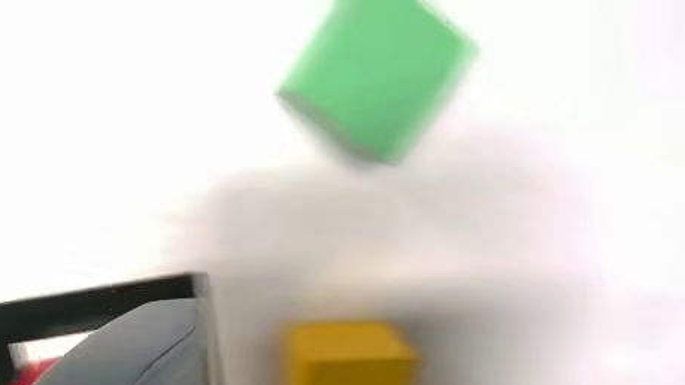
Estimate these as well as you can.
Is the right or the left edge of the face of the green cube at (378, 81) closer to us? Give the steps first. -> Normal (right, down, forward): x=0.22, y=0.12, z=-0.97
Result: Left.
